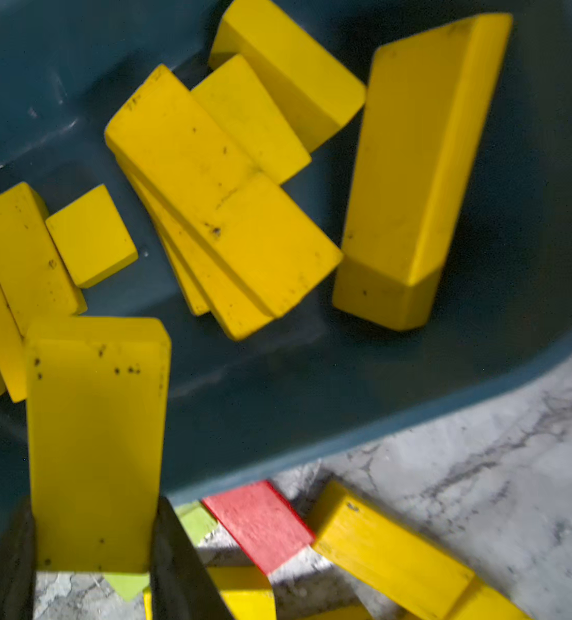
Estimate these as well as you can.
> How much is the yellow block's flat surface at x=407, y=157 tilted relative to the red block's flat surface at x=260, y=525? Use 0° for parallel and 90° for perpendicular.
66 degrees
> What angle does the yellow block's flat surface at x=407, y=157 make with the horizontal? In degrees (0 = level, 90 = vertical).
62 degrees
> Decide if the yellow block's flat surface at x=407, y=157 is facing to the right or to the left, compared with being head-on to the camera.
Left
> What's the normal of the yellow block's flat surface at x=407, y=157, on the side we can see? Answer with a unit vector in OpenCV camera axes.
[-0.65, 0.15, -0.74]
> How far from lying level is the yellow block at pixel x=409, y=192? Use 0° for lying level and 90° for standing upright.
16 degrees
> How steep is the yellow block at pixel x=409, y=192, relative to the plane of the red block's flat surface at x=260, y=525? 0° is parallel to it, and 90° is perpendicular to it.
15 degrees
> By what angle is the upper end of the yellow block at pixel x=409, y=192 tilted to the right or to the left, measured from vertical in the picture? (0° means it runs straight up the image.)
13 degrees right
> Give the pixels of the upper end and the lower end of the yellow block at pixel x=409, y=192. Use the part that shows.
x=448, y=22 and x=378, y=326
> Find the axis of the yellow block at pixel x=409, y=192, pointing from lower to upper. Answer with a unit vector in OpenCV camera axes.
[0.11, -0.94, -0.31]
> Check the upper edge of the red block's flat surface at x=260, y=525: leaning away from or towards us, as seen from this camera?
Towards
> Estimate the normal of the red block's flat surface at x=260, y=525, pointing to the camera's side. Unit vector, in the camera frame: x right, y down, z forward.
[0.42, 0.08, -0.91]
